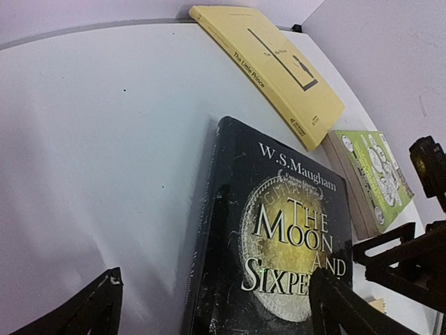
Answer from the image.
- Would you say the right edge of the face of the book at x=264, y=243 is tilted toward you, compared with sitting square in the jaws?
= No.
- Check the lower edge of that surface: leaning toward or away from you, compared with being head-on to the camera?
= Toward.
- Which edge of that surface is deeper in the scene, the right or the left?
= Right.
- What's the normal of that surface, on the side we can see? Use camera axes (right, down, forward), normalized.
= [0.50, -0.40, -0.77]
